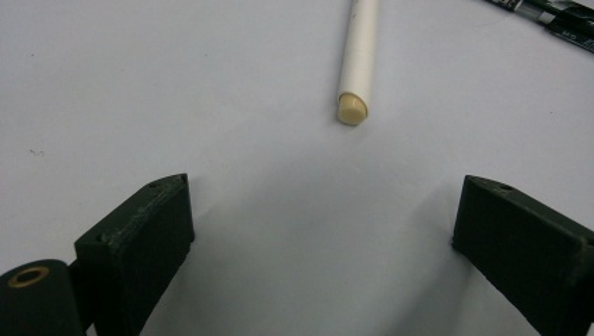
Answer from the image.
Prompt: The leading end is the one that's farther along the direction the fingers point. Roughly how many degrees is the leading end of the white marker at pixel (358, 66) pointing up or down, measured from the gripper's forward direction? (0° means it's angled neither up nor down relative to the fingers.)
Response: up by 45 degrees

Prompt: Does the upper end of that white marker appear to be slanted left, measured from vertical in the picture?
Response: nope

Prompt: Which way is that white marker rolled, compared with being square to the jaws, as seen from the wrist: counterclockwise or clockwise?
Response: clockwise

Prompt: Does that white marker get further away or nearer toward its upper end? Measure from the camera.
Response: further away

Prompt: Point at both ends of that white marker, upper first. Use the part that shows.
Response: (367, 0) and (349, 124)

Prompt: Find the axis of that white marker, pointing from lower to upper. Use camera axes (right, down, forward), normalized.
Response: (0.20, -0.87, 0.45)

